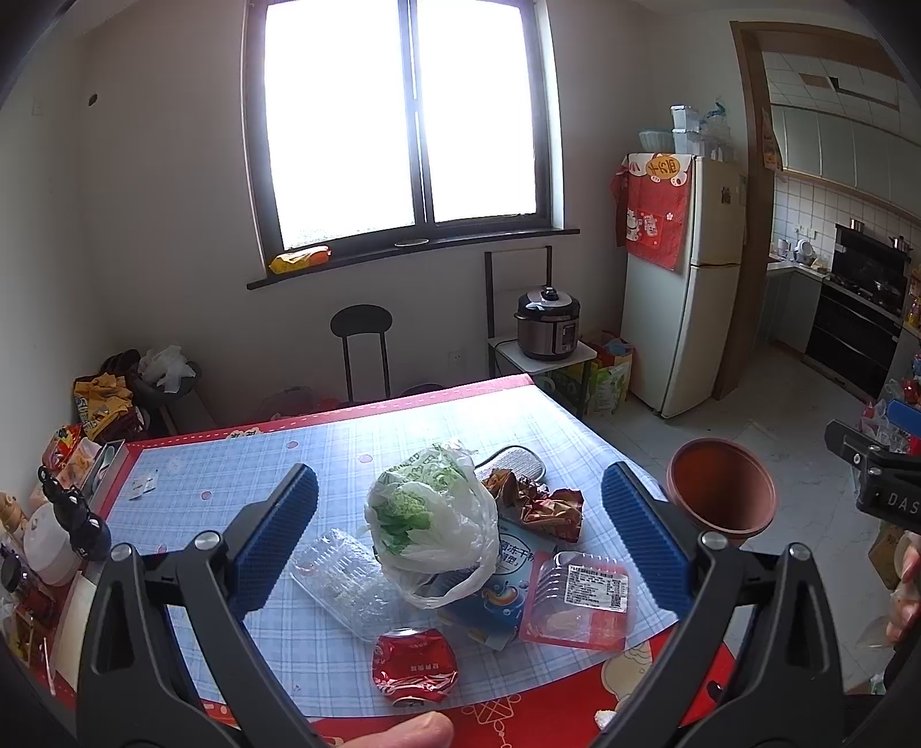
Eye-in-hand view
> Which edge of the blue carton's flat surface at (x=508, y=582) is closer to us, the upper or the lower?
the lower edge
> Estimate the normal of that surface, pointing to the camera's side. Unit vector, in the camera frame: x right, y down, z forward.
[0.06, -0.83, -0.55]
